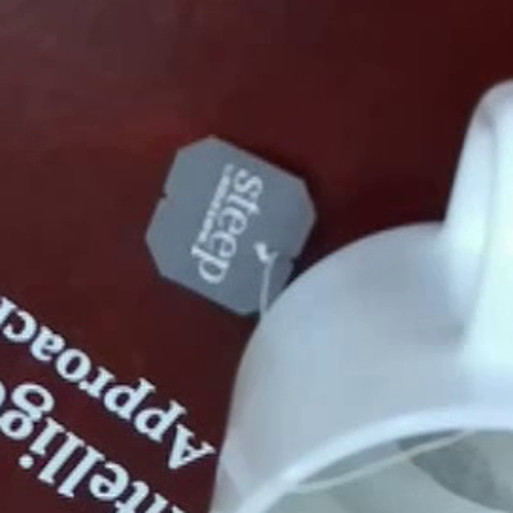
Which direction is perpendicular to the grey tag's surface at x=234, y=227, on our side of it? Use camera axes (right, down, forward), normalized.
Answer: [-0.06, 0.31, -0.95]
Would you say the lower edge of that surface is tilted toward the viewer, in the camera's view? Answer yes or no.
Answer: no
